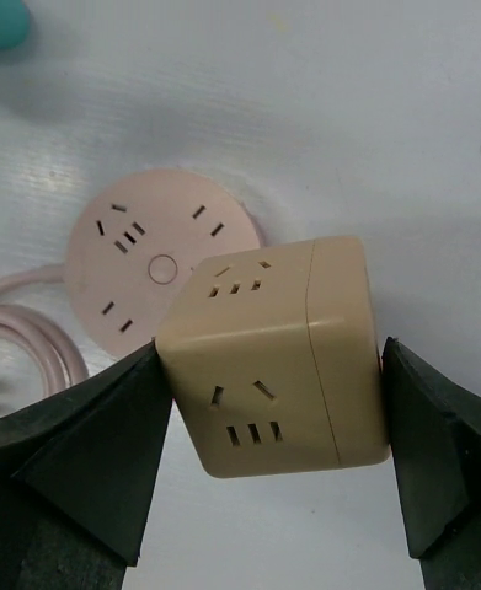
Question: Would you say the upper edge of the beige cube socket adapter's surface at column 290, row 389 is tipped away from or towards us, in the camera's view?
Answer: towards

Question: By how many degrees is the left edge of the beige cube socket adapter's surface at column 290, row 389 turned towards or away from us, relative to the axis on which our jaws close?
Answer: 3 degrees away

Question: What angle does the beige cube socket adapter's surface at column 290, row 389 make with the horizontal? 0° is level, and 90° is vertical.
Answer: 26 degrees

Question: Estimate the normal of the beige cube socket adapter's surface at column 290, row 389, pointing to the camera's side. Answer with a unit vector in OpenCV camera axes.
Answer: (-0.17, 0.44, -0.88)

